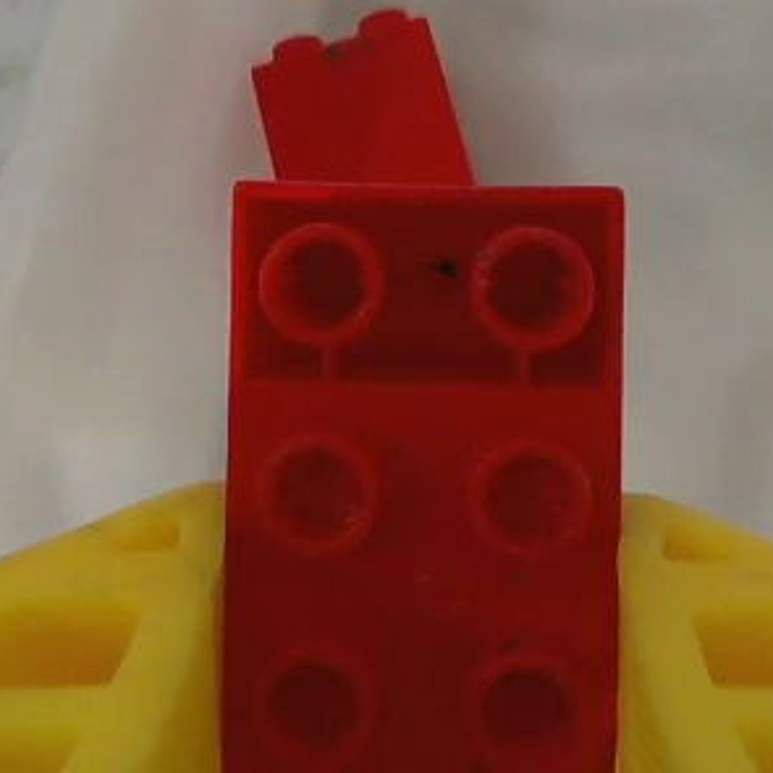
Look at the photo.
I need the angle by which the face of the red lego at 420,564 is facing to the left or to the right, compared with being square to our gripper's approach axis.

Left by 2°.

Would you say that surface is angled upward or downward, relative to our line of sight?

Down.

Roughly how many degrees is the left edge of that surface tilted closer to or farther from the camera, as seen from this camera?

Farther by 2°.

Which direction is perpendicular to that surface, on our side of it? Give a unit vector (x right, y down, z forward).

[-0.07, 0.09, -0.99]

